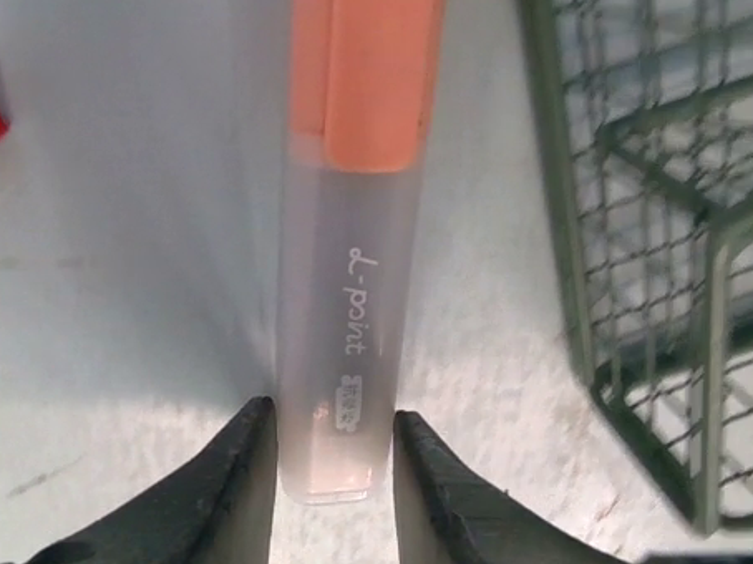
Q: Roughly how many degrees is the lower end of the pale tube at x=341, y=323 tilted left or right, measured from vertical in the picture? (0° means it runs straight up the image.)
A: 4° left
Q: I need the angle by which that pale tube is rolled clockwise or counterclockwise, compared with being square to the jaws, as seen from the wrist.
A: 3° clockwise
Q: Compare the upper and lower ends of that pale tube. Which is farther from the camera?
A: lower
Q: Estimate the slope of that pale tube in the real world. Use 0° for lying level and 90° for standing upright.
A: 5°
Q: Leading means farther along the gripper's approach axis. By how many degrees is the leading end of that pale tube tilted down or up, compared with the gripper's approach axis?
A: 75° up
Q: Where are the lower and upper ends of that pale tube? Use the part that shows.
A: x=329, y=503 and x=353, y=142
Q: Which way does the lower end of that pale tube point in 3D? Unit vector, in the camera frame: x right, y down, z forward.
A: x=-0.08, y=0.86, z=0.51
